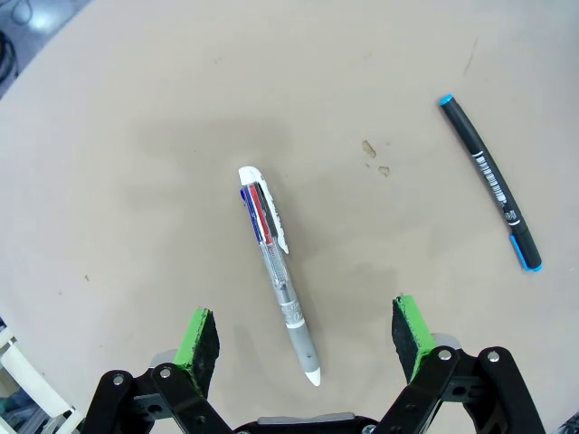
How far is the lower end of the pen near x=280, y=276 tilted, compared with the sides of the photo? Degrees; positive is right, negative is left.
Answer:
17
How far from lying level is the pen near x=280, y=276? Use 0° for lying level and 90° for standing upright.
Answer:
1°
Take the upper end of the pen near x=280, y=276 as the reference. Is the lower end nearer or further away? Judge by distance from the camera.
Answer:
further away
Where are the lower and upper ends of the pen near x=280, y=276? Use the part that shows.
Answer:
x=315, y=386 and x=247, y=165
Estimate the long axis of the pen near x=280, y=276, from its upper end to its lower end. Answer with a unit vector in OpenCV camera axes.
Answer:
[0.26, 0.94, 0.21]
